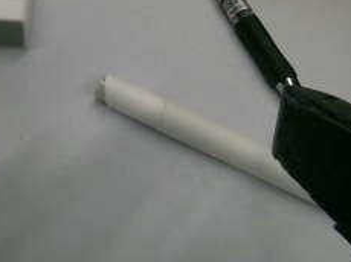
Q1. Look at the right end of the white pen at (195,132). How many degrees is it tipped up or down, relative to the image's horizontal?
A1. Down by 26 degrees.

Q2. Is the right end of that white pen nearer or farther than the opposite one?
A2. Farther.

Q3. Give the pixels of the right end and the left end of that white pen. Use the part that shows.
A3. (317,191) and (98,84)

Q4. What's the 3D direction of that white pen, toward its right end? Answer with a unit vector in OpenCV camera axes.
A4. (0.88, 0.43, 0.20)

